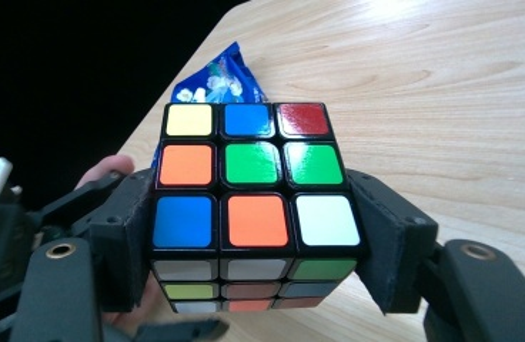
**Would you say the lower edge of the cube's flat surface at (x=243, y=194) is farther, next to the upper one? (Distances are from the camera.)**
No.

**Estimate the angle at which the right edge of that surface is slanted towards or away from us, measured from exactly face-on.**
Away by 5°.

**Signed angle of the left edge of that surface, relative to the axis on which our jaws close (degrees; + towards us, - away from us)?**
1

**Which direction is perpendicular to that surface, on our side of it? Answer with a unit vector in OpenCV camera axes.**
(0.13, -0.58, -0.80)

